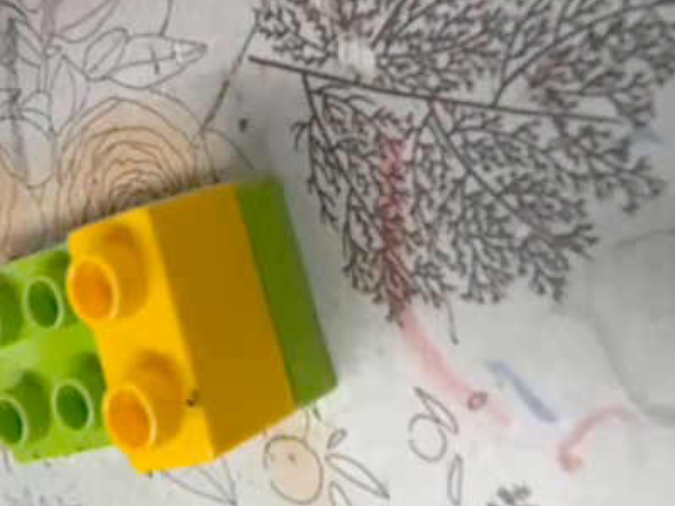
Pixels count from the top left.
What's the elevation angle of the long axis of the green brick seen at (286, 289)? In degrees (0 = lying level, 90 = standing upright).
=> 0 degrees.
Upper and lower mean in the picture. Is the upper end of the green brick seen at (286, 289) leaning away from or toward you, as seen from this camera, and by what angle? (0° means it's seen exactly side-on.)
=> 4 degrees toward.
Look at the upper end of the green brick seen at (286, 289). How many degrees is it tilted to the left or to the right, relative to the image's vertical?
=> 16 degrees left.
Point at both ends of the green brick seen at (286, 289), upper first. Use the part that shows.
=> (254, 178) and (318, 401)
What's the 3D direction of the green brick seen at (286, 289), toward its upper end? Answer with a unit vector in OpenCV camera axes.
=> x=-0.29, y=-0.95, z=-0.05
